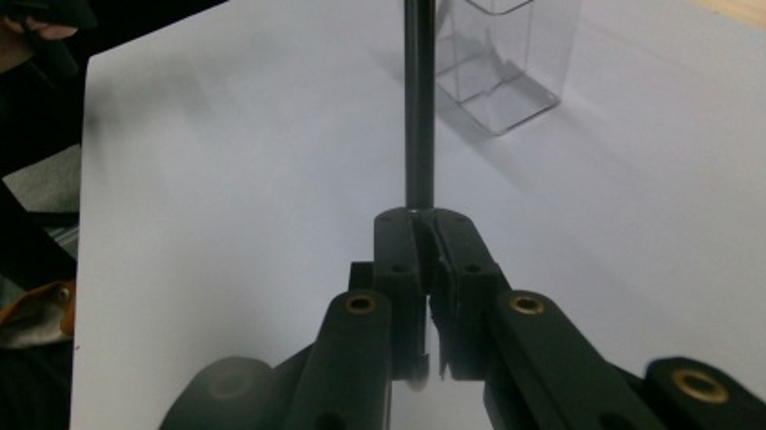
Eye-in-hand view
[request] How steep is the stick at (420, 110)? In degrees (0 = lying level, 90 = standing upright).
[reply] 47°
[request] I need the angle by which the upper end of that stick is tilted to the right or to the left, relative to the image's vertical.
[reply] to the right by 1°
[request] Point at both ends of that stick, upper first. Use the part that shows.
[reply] (421, 0) and (419, 207)
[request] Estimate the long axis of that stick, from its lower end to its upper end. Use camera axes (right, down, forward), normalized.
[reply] (-0.01, -0.98, -0.22)
